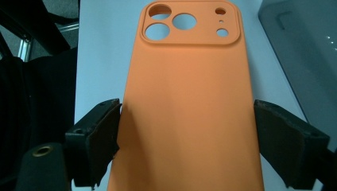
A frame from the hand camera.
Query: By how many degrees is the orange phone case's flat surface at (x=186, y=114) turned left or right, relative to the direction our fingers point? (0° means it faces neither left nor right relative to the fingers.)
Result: left by 5 degrees
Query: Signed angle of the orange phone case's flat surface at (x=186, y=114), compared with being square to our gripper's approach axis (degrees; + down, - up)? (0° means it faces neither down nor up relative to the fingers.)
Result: -40
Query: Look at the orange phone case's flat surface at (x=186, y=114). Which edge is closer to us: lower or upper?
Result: lower
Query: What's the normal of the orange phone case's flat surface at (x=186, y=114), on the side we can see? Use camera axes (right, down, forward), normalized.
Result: (-0.06, -0.38, -0.92)
